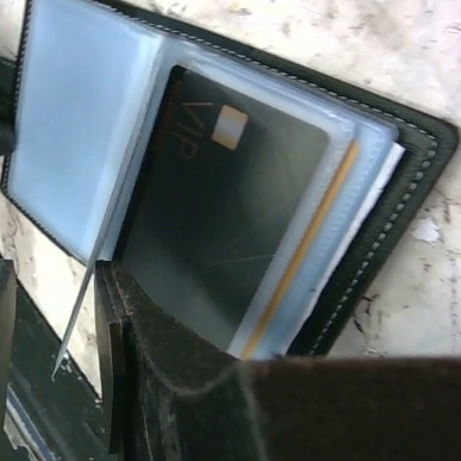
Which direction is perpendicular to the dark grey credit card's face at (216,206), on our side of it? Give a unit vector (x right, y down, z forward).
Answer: (-0.53, 0.22, -0.82)
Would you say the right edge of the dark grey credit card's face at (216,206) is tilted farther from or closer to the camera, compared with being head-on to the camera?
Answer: Closer to the camera
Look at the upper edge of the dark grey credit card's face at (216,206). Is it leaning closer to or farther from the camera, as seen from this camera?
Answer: Closer to the camera
